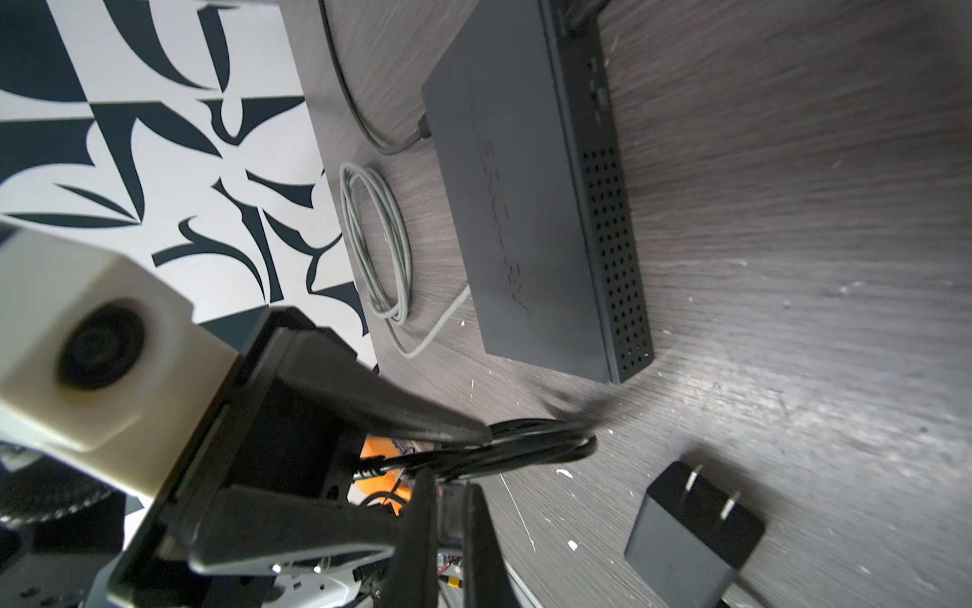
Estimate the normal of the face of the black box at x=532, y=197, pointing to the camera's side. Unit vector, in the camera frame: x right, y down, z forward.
(-0.81, 0.29, -0.50)
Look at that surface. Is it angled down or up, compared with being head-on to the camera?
Down
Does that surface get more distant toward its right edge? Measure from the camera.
No
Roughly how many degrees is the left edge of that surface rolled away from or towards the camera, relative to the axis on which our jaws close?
58° away
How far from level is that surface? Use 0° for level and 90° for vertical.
0°
